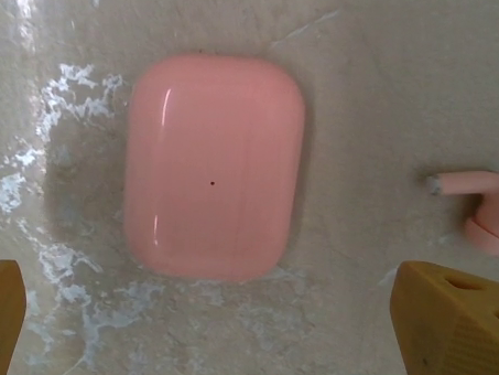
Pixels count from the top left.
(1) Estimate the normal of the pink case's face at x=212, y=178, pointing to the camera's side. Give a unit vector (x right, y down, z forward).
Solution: x=0.09, y=0.33, z=-0.94
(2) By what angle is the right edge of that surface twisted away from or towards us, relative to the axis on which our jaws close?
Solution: 0 degrees.
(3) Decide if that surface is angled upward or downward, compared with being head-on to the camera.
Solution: Down.
